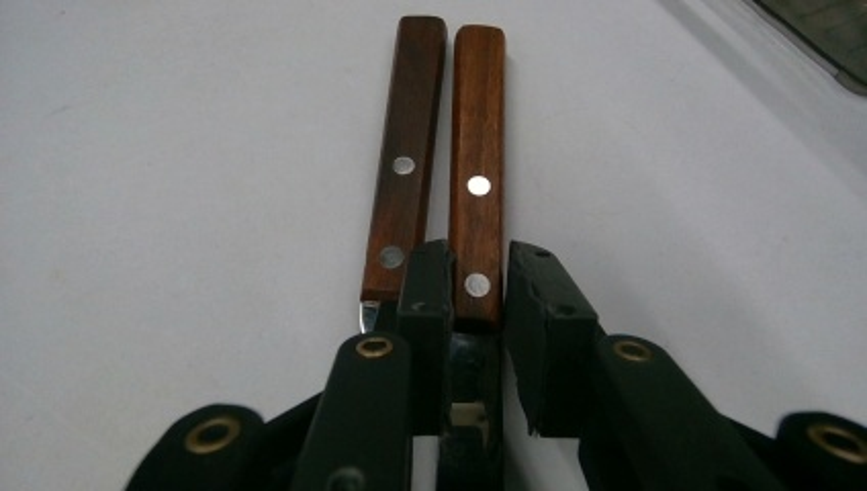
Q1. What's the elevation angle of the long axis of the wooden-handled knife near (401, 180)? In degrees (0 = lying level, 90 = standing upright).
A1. 2 degrees.

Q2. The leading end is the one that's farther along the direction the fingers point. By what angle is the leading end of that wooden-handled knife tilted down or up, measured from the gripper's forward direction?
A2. 47 degrees up.

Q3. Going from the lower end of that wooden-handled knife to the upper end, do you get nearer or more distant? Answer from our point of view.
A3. More distant.

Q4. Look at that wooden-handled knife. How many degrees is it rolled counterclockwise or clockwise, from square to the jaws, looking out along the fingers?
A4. 7 degrees clockwise.

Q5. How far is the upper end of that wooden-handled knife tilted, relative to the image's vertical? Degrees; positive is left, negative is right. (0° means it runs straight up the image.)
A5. -8

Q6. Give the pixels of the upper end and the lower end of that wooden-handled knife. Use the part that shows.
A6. (425, 15) and (379, 332)

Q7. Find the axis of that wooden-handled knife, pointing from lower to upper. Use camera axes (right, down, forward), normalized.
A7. [0.09, -0.90, 0.42]

